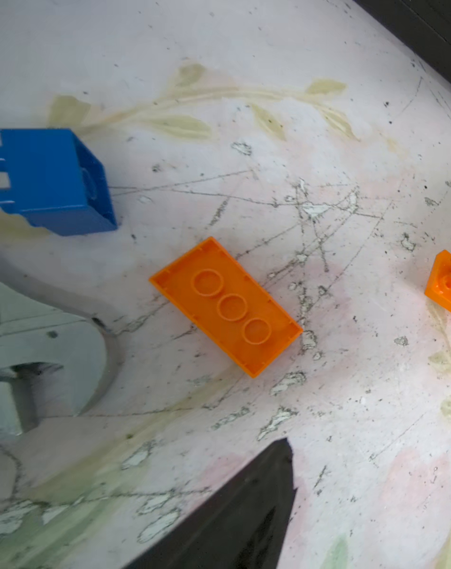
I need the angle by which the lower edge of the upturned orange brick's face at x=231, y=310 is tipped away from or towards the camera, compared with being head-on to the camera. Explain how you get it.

Normal (right, down, forward): x=-0.07, y=-0.19, z=-0.98
Result: Towards by 8°

